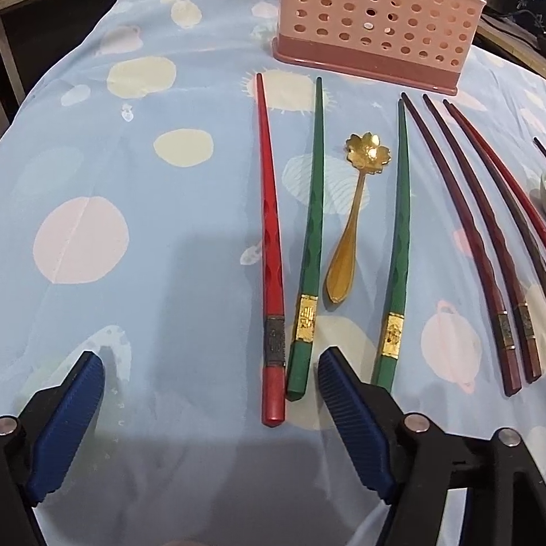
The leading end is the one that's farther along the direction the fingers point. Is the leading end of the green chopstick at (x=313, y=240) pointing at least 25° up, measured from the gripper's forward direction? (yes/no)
Yes
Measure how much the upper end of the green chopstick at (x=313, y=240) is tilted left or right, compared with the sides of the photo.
Right by 5°
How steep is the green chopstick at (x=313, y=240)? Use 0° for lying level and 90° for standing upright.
1°
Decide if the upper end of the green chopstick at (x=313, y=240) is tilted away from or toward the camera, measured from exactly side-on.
Away
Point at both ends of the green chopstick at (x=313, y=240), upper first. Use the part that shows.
(x=318, y=78) and (x=292, y=401)
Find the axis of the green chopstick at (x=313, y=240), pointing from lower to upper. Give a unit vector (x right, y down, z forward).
(0.14, -0.81, 0.57)
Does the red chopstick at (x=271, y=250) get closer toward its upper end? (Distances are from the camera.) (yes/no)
No
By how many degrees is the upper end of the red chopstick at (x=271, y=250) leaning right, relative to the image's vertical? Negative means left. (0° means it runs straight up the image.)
-2
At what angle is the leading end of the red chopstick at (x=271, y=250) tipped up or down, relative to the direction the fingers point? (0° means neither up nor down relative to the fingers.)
Up by 39°
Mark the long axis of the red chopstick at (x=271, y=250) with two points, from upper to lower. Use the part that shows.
(x=258, y=73) and (x=273, y=427)
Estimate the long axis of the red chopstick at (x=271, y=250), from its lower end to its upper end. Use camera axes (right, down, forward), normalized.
(-0.03, -0.84, 0.54)
